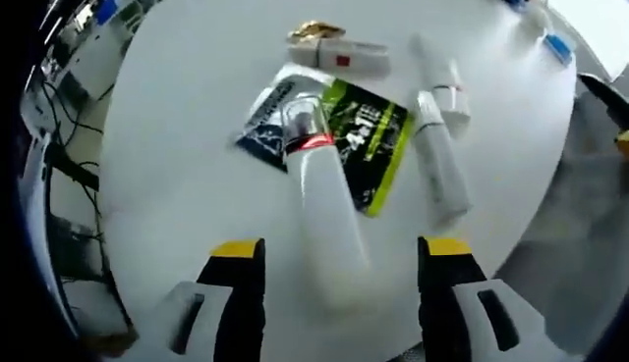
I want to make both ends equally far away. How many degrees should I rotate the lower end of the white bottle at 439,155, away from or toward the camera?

Turn it 19 deg away from the camera.

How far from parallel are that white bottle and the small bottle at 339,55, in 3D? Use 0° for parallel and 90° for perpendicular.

77 deg.

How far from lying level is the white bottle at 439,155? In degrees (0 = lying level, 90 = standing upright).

1 deg.

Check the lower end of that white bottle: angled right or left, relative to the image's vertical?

Right.

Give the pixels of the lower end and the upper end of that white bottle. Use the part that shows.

455,220 and 415,93

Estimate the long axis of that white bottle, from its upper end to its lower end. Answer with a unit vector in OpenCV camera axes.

[0.09, 0.95, -0.30]

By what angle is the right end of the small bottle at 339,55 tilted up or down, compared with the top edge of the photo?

6 deg down.

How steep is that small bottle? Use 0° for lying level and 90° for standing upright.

1 deg.

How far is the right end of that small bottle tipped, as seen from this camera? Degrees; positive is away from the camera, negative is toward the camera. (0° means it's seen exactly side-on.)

-2

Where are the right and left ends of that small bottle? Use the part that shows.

390,62 and 287,52

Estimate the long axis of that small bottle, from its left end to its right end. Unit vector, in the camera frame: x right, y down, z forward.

[0.99, 0.12, -0.09]

